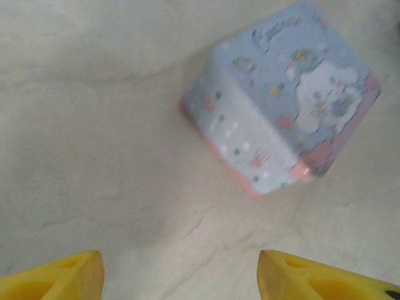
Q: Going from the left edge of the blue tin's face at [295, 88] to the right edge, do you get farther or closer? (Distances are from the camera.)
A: farther
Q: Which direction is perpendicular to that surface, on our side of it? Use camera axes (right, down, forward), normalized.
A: (0.44, -0.36, -0.82)
